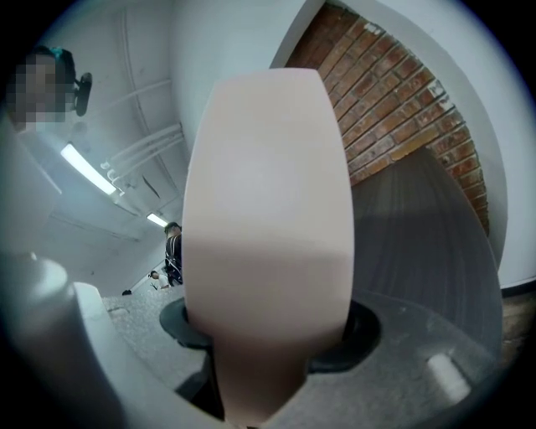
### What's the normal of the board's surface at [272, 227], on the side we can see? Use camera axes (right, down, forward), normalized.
[0.01, -0.09, -1.00]

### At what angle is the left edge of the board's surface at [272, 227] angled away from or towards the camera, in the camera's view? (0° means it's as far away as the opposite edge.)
towards the camera by 3 degrees

